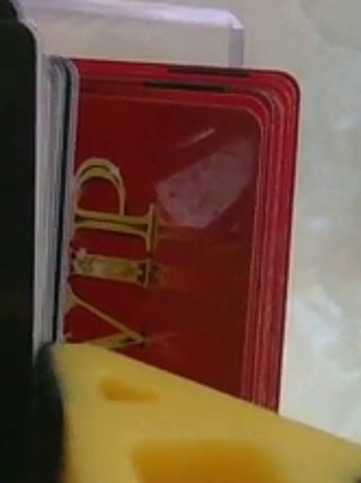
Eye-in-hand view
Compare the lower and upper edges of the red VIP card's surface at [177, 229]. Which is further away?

Lower.

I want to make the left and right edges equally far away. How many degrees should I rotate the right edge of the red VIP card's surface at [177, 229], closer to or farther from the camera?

Turn it 2° farther from the camera.

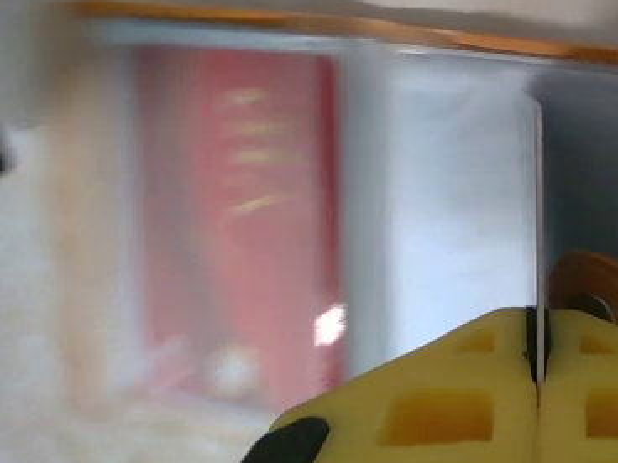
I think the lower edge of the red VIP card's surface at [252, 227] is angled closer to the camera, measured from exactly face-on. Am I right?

No.

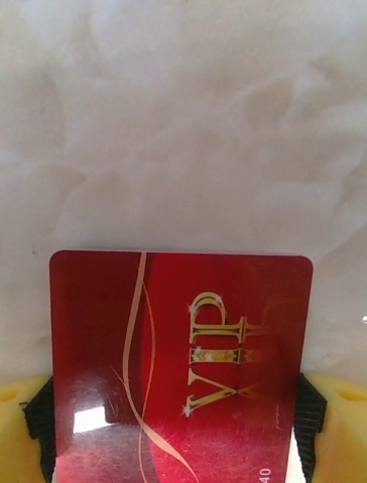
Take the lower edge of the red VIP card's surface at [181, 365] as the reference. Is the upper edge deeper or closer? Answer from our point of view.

Closer.

